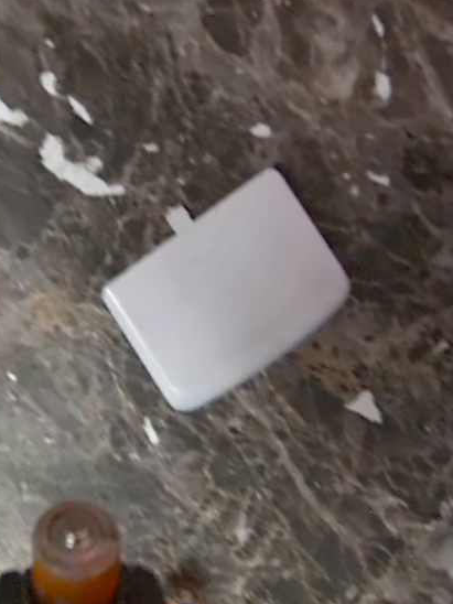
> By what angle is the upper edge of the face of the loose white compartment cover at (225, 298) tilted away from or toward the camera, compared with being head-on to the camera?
Toward by 8 degrees.
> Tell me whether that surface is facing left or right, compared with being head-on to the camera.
Right.
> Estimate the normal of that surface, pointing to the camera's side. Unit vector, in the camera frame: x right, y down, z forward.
(0.14, 0.14, -0.98)
